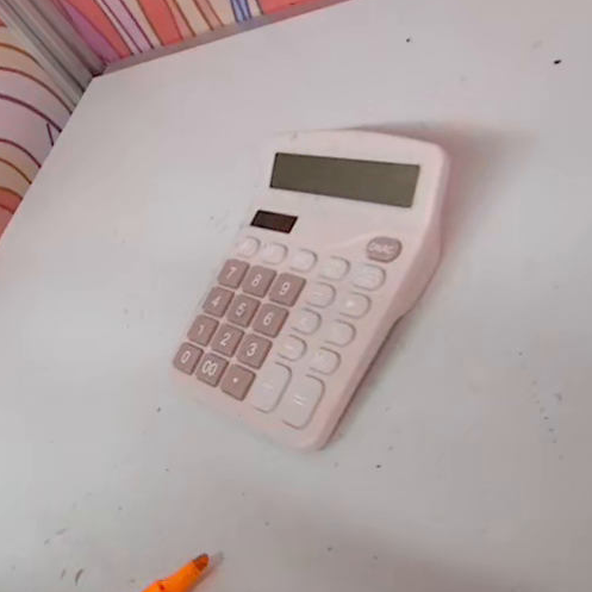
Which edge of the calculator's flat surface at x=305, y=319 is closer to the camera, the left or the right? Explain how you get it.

Normal (right, down, forward): (-0.56, -0.47, -0.69)
Result: the right edge

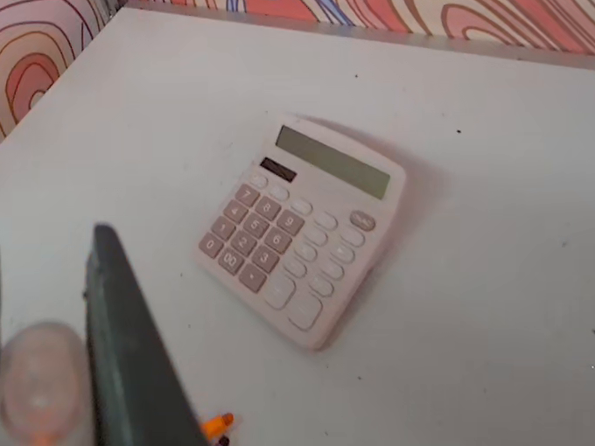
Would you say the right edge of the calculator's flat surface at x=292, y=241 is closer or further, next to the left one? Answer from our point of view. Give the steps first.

Normal (right, down, forward): (-0.27, -0.51, -0.82)
Result: closer

